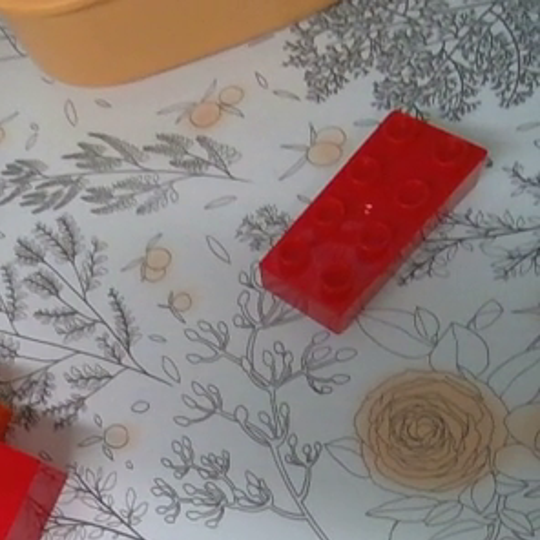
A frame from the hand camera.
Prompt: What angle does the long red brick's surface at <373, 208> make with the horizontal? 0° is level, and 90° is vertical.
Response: 2 degrees.

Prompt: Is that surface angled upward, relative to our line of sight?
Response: Yes.

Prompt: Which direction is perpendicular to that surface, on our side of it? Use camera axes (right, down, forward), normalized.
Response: [-0.11, -0.40, -0.91]

